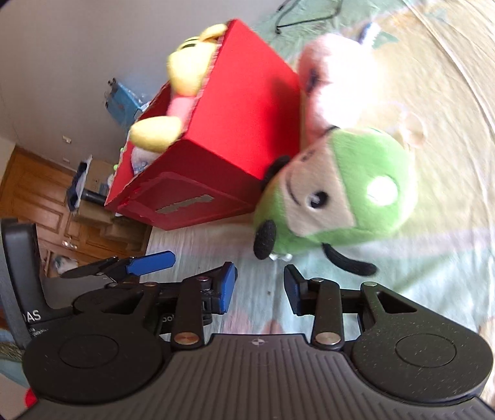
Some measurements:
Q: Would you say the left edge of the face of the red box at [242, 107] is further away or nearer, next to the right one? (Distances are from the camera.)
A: Nearer
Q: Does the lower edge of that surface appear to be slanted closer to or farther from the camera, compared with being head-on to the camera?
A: Closer
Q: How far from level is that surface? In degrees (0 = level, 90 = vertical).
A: 89 degrees
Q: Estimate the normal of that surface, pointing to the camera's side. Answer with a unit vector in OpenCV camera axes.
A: (0.70, -0.15, -0.70)
